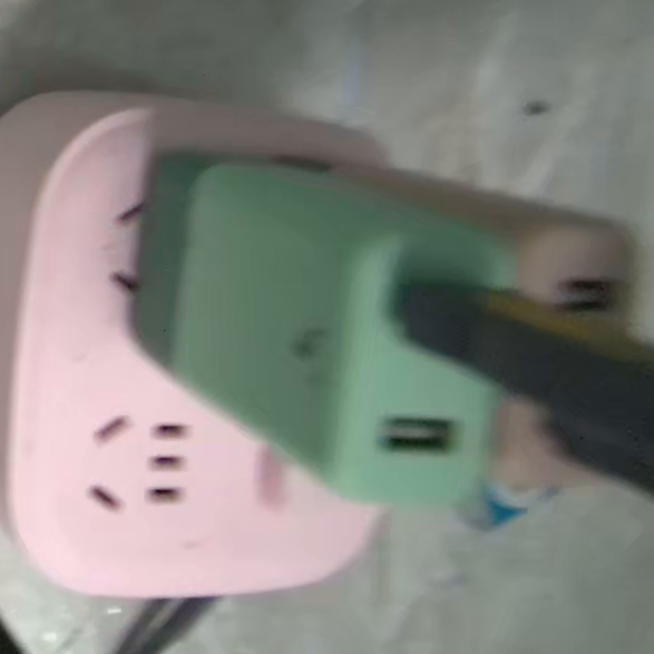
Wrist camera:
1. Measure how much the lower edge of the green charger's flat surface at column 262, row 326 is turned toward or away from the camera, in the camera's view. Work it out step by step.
Normal (right, down, forward): (-0.60, 0.09, -0.79)
Result: 7 degrees away
